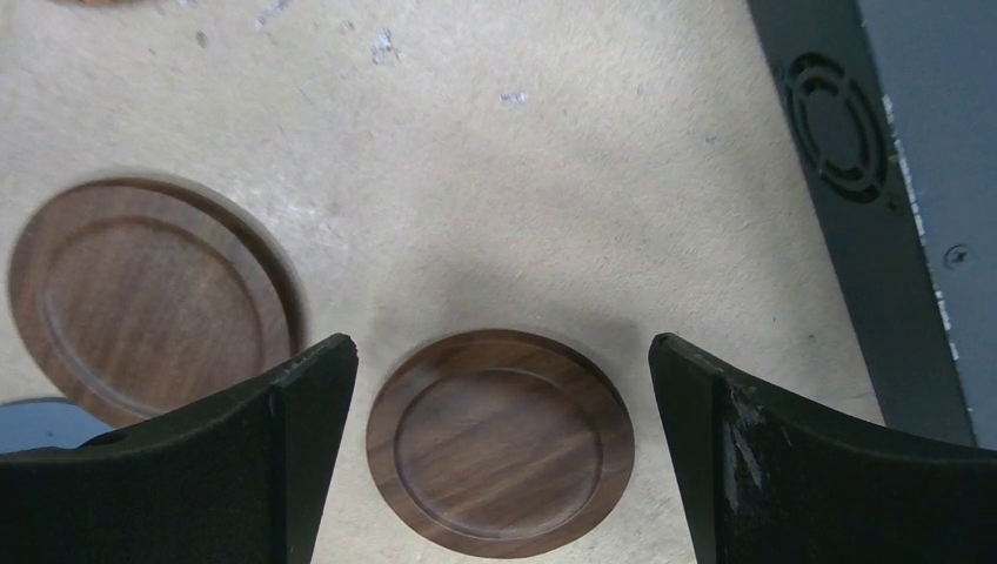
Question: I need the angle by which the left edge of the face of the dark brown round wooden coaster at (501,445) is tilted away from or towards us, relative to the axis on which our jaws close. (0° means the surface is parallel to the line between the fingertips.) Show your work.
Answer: Normal (right, down, forward): (-0.05, 0.34, -0.94)
Line between the fingertips: (1.00, 0.00, -0.02)
Result: 2 deg away from us.

